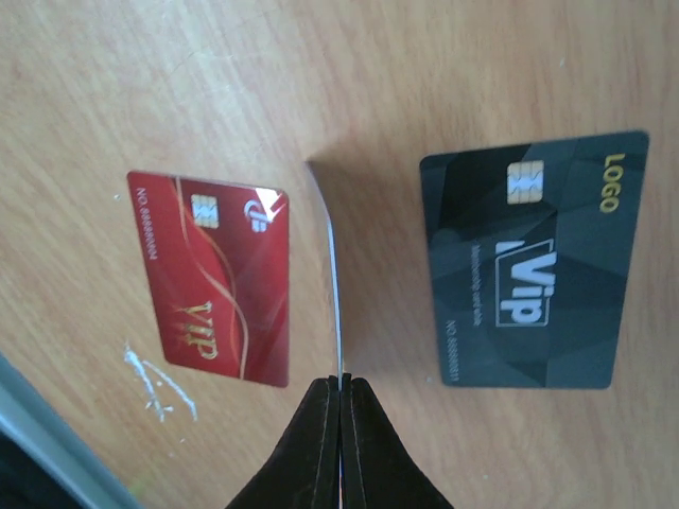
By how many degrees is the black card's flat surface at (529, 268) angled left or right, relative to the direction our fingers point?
12 deg left.
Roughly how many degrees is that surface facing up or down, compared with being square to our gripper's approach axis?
5 deg down.
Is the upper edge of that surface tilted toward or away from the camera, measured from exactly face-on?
Toward.
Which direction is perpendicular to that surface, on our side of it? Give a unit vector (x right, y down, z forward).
[-0.21, 0.50, -0.84]
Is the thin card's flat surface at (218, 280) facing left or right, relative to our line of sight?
Left.
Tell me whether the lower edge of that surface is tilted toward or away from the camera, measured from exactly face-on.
Away.
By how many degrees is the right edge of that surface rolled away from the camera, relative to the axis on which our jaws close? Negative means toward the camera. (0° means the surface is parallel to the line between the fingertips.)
-12
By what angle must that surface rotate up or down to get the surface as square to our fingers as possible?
Turn it 5 deg up.
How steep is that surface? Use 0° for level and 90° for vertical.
0 deg.
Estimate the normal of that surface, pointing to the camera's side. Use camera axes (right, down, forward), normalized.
[-0.21, 0.50, -0.84]
